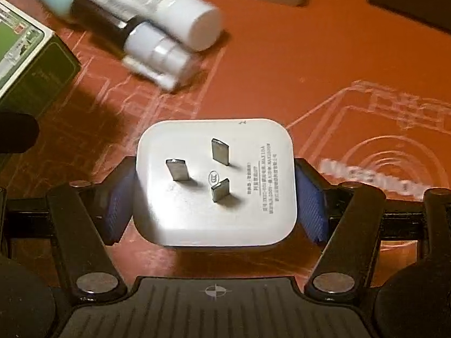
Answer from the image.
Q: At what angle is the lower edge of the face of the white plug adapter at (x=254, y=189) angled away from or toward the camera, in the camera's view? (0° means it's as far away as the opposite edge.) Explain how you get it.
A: Normal (right, down, forward): (-0.02, -0.33, -0.94)
Result: 16 degrees toward.
